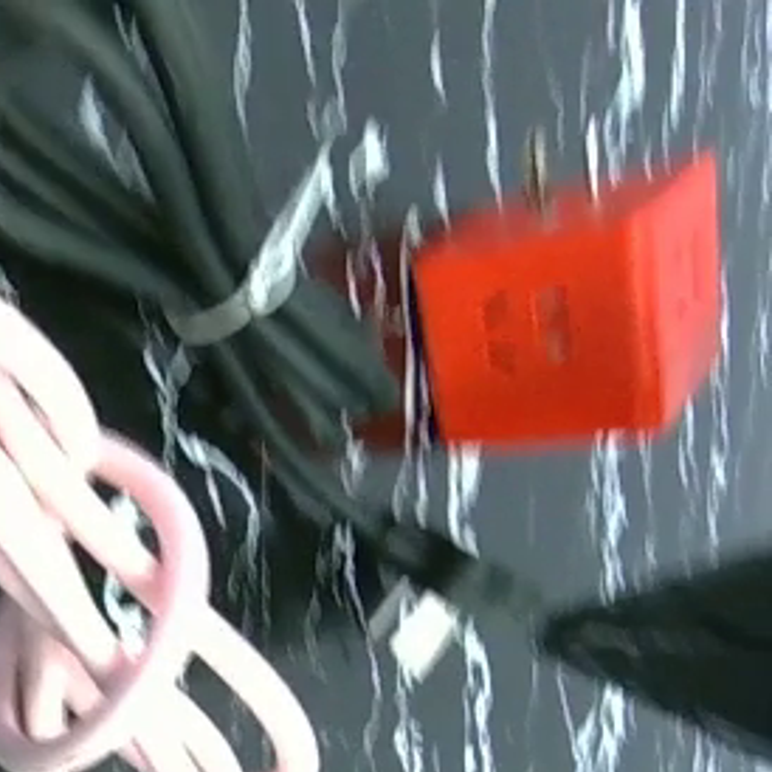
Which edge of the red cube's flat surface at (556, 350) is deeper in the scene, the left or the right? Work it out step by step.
Normal (right, down, forward): (-0.43, 0.32, -0.84)
Result: The left edge.
